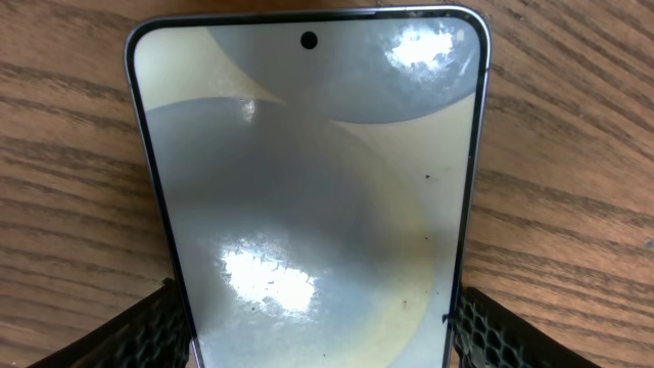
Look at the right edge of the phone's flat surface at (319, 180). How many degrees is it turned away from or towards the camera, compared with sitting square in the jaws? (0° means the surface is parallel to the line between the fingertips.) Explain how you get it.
Normal (right, down, forward): x=0.02, y=0.36, z=-0.93
Line between the fingertips: x=1.00, y=0.01, z=0.00
Result: Away by 1 deg.
